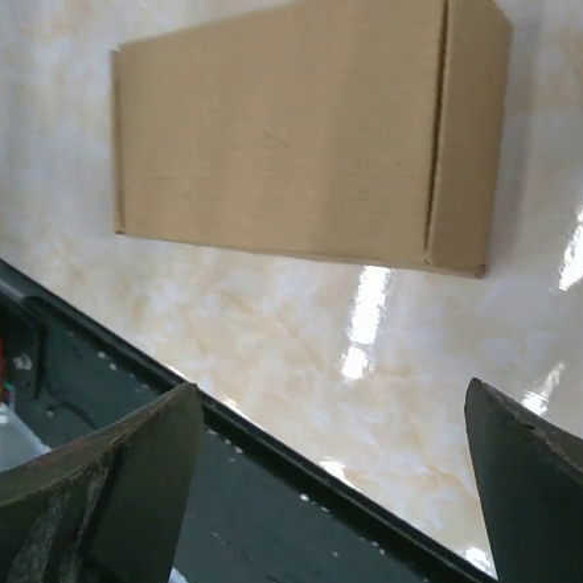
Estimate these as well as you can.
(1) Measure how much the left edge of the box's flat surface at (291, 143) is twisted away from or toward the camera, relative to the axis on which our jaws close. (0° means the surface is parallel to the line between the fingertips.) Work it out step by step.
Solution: Normal (right, down, forward): x=-0.65, y=0.09, z=-0.76
Line between the fingertips: x=1.00, y=0.01, z=-0.09
Result: 35 degrees away
